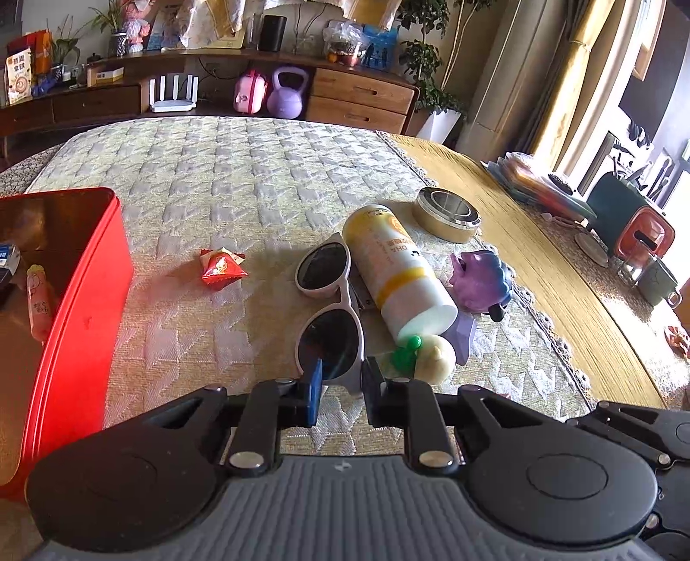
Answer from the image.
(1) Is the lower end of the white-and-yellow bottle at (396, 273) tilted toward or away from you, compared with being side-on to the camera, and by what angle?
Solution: toward by 35°
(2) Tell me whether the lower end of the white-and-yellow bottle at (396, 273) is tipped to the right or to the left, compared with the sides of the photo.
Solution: right
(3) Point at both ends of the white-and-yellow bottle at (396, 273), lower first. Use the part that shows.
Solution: (430, 340) and (361, 208)
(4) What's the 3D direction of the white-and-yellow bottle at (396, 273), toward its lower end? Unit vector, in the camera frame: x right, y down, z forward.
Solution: x=0.30, y=0.75, z=-0.59
